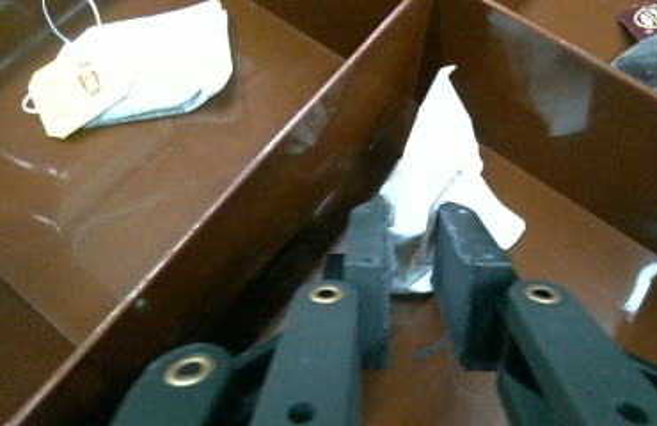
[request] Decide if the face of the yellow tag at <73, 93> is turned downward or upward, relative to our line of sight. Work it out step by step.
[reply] Normal (right, down, forward): [-0.21, -0.20, -0.96]
Result: upward
